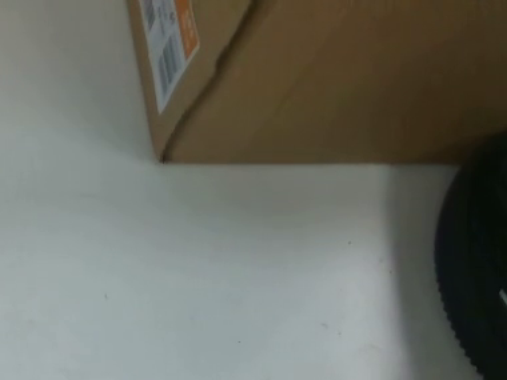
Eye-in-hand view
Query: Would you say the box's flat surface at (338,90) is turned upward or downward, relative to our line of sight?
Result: Down
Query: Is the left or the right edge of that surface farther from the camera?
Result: Right
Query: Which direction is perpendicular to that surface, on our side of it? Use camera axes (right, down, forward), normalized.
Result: [0.18, 0.91, -0.37]
